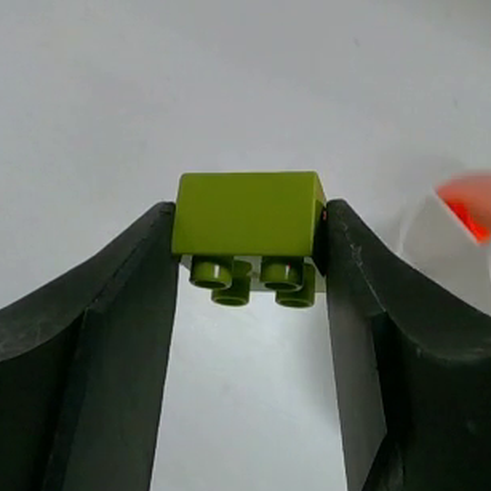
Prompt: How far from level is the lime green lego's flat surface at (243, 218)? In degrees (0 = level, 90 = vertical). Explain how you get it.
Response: Normal (right, down, forward): [-0.18, -0.32, -0.93]
Up: [0.19, -0.28, -0.94]
Result: 22°.

